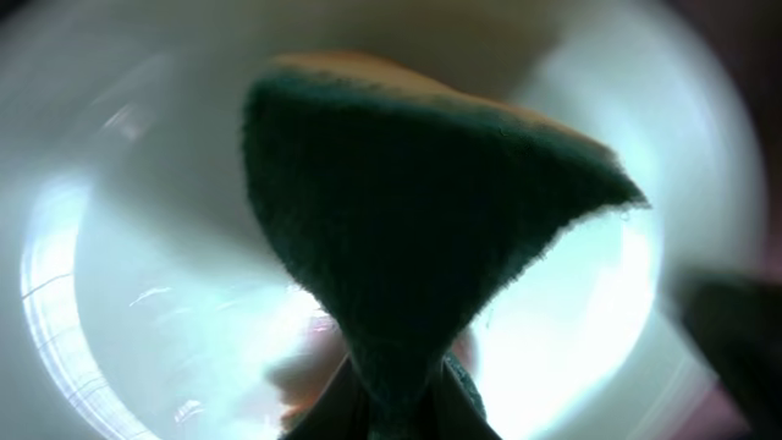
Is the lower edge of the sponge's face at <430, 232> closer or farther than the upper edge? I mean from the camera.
farther
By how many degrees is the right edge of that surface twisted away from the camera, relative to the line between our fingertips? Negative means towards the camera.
-2
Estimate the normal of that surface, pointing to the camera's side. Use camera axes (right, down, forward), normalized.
[-0.04, 0.15, -0.99]
